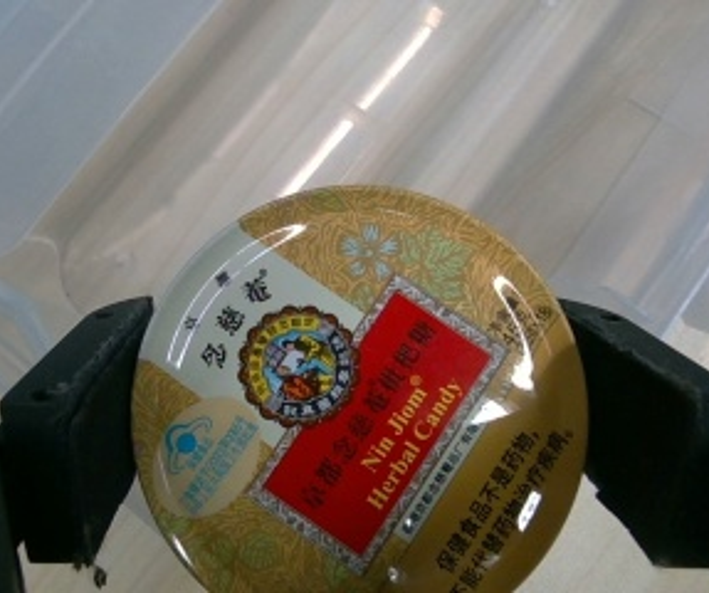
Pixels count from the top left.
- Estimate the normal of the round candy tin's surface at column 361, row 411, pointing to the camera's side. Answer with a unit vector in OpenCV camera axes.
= (0.07, -0.07, -0.99)
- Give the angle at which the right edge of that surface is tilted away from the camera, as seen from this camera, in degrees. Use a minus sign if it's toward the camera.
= 5
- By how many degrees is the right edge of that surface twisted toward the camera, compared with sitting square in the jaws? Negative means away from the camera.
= 2
